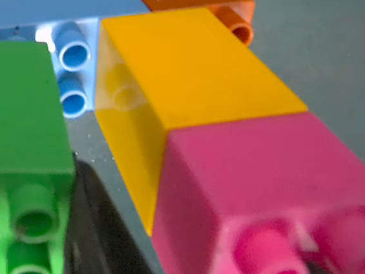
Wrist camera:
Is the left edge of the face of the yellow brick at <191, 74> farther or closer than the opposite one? closer
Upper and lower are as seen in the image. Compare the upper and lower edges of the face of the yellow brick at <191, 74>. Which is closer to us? lower
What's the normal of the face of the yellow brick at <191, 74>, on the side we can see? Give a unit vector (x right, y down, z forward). (0.25, -0.62, -0.75)
